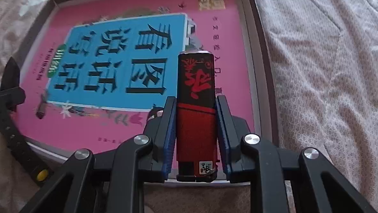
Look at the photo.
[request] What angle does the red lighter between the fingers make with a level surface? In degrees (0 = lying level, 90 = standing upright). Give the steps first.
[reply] Ends: upper (x=194, y=51); lower (x=198, y=182)
Axis, lower to upper (right, down, forward): (-0.02, -0.99, 0.15)
Up: (-0.13, -0.31, -0.94)
Result: 9 degrees
